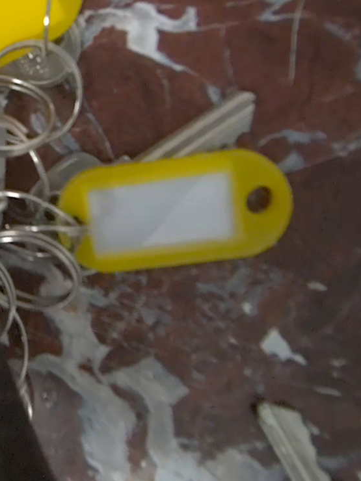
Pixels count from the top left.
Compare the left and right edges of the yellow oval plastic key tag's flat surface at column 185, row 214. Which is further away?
The right edge.
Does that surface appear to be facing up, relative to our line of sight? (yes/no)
No.
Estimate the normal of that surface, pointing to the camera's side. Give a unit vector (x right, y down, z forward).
(0.40, 0.31, -0.87)
